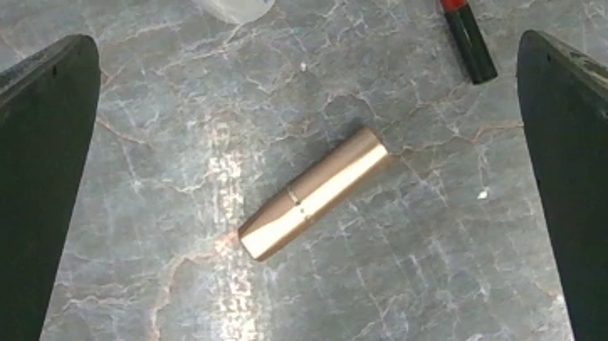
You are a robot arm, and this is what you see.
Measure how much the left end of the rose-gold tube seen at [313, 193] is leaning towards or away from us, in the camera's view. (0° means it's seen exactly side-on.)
Away by 6°.
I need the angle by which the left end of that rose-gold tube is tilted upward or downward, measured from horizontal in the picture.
Down by 38°.
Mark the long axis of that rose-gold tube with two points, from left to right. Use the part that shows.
[244, 247] and [380, 140]
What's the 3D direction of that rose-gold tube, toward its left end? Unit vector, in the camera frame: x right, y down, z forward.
x=-0.79, y=0.60, z=0.10
